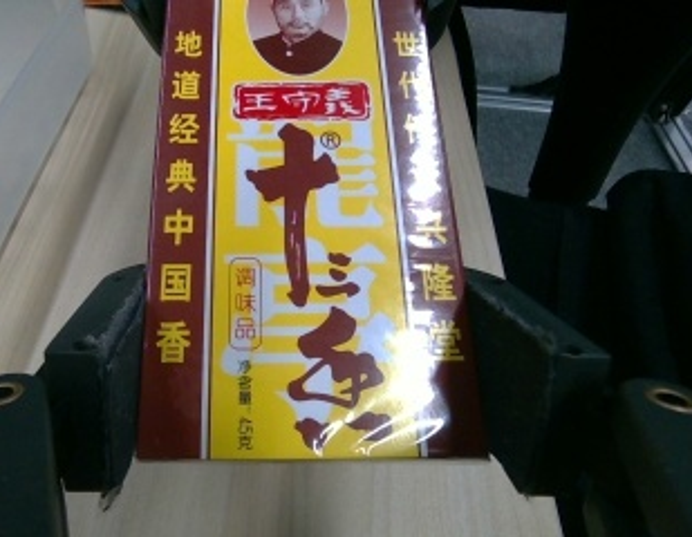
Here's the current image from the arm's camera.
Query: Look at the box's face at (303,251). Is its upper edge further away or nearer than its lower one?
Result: Further away
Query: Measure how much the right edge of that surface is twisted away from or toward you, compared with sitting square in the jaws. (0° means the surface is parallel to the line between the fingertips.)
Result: 2 deg toward
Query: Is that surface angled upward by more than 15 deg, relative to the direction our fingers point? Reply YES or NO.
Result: YES
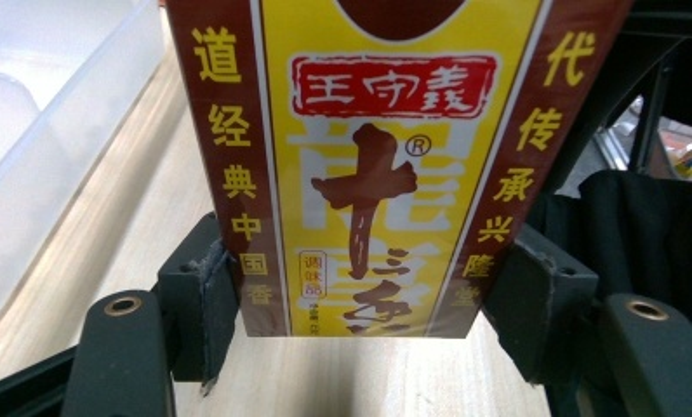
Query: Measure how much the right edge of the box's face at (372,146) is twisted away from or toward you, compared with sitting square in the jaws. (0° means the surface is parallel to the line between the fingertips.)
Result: 1 deg toward
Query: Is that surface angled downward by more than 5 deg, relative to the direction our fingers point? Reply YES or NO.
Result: YES
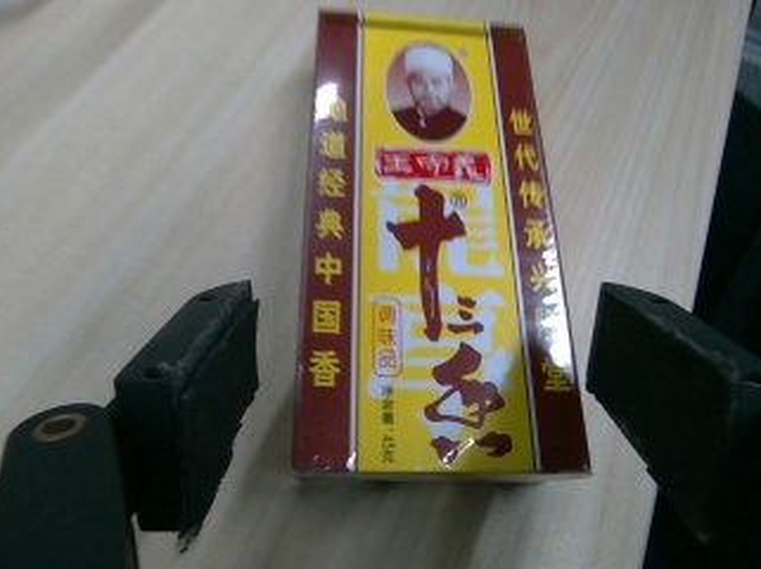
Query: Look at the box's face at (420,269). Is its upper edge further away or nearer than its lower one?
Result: Further away
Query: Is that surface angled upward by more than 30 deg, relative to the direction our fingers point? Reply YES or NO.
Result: YES
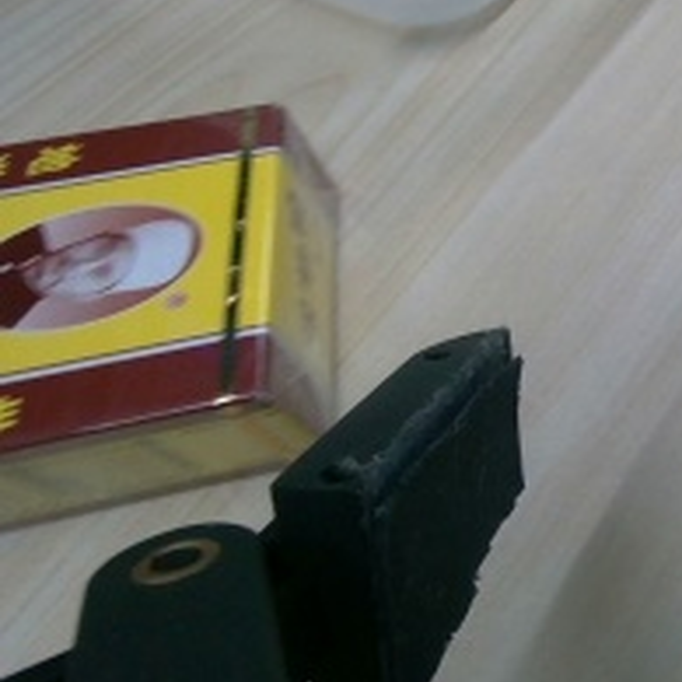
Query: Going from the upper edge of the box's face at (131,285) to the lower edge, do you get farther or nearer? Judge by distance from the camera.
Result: Nearer
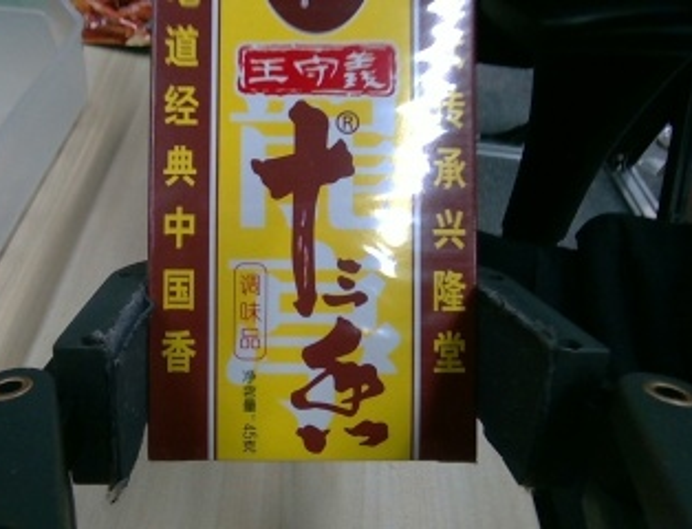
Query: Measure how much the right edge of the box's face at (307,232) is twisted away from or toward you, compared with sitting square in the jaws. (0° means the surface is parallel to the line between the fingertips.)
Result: 1 deg toward
